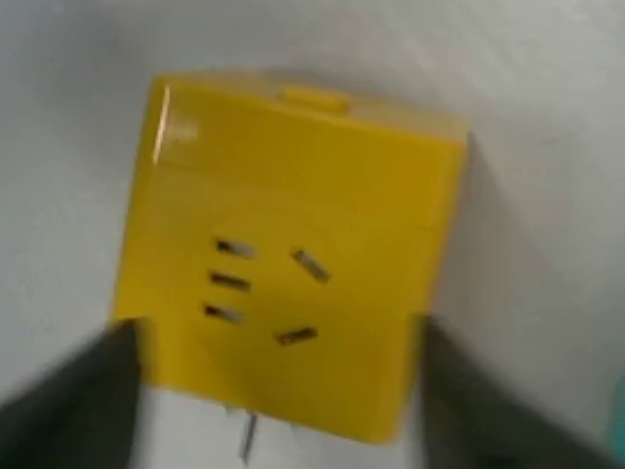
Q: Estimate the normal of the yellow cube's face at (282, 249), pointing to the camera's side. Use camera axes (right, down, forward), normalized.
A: x=-0.23, y=0.11, z=-0.97
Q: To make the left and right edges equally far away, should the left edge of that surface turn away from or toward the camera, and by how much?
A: Turn it 15° toward the camera
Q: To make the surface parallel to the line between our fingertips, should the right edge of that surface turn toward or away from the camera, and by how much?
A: Turn it 13° away from the camera
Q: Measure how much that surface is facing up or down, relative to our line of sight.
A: 8° down
